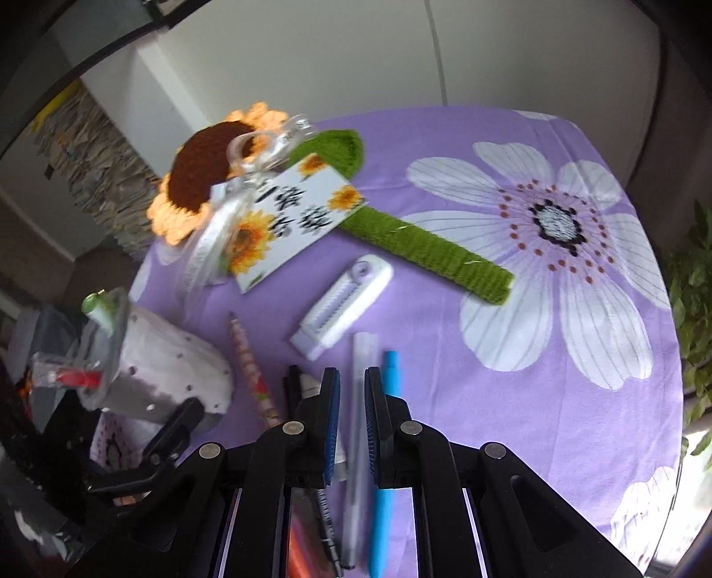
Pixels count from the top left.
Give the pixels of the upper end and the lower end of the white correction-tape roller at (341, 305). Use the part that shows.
(384, 258) and (299, 352)

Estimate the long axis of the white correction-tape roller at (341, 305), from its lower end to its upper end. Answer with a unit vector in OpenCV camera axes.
[0.66, -0.73, 0.17]

